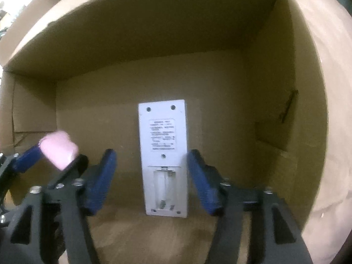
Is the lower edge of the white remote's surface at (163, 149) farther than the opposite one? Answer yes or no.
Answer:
yes
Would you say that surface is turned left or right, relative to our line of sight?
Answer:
left
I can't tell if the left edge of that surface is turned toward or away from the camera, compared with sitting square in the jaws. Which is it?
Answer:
away from the camera
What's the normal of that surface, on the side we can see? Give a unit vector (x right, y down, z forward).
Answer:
(-0.14, 0.10, -0.98)
